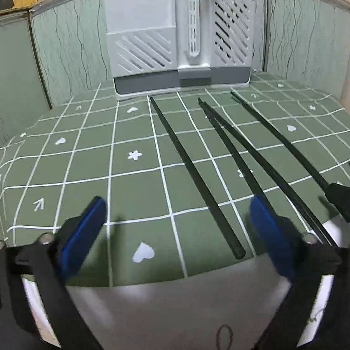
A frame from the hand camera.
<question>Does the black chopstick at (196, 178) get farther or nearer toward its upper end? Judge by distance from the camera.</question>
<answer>farther</answer>
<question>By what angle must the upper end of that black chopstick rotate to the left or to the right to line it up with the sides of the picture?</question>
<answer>turn it 30 degrees right</answer>
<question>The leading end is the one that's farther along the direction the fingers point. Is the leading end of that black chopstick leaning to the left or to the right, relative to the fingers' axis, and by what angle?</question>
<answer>21 degrees left</answer>
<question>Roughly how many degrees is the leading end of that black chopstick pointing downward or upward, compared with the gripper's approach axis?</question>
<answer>24 degrees up</answer>
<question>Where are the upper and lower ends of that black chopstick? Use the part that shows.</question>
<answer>(150, 97) and (242, 258)</answer>
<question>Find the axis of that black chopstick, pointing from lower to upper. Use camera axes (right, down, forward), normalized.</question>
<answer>x=-0.33, y=-0.69, z=0.64</answer>
